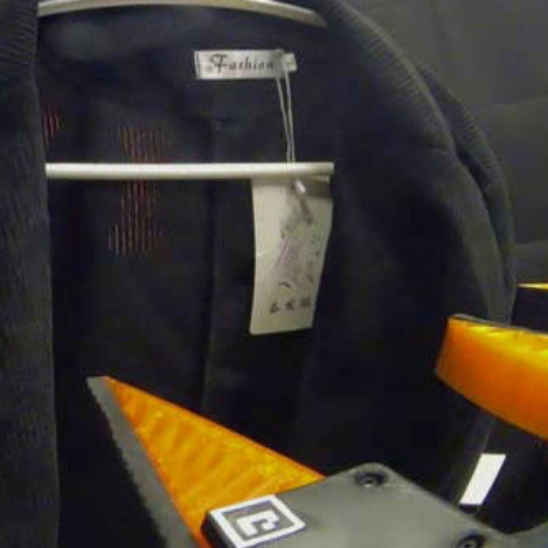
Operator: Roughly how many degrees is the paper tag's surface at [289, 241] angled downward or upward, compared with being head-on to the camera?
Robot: 8 deg downward
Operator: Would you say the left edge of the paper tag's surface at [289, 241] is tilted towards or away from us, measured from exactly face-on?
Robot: towards us
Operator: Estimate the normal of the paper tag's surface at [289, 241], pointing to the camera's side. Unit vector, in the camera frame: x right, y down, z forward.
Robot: [0.43, 0.19, -0.88]
